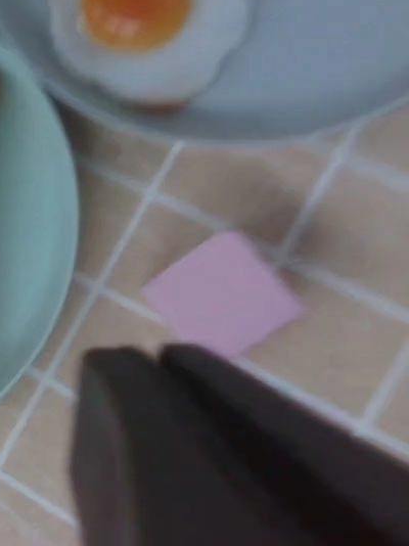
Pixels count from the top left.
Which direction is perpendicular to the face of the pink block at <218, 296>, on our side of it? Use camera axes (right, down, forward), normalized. x=0.06, y=-0.02, z=-1.00
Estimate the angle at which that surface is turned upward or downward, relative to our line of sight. 0°.
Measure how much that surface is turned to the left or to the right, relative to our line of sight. To the right by 4°.
